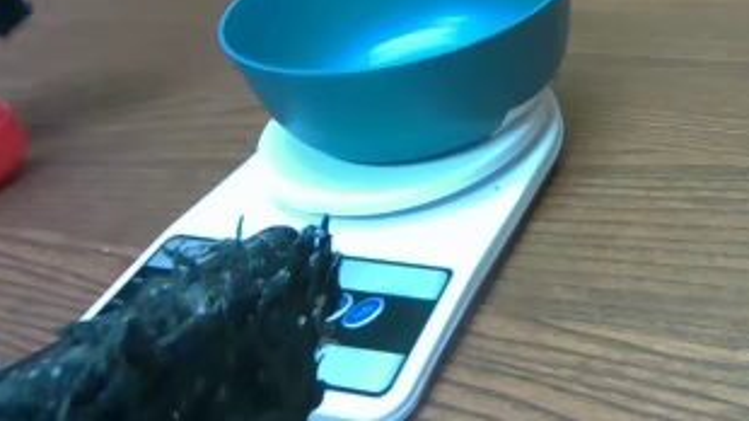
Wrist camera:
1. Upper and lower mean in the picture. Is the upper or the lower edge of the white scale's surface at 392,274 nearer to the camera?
the lower edge
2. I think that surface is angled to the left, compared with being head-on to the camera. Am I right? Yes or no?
yes
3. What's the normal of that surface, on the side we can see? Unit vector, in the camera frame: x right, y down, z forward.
x=-0.29, y=-0.70, z=-0.65
